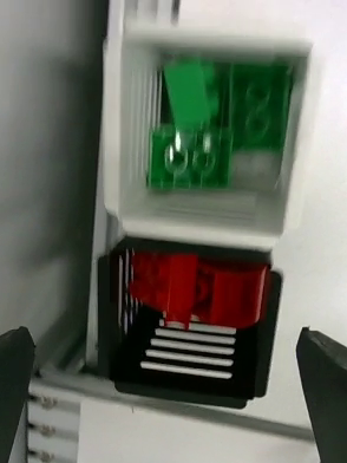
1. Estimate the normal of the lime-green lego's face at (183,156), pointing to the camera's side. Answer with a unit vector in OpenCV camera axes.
(0.21, 0.33, -0.92)
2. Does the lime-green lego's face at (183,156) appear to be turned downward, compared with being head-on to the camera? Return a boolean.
true
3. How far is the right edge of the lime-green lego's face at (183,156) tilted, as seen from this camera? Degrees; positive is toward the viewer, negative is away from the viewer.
-13
